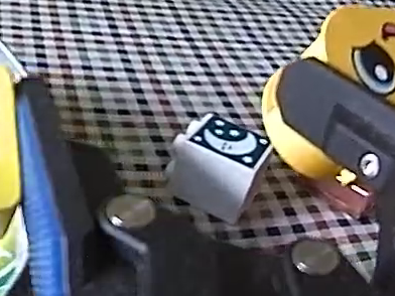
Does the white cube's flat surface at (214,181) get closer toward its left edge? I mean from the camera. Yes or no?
No.
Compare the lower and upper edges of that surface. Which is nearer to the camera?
The upper edge.
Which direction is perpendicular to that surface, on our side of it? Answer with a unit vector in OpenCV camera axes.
(-0.42, 0.43, -0.80)
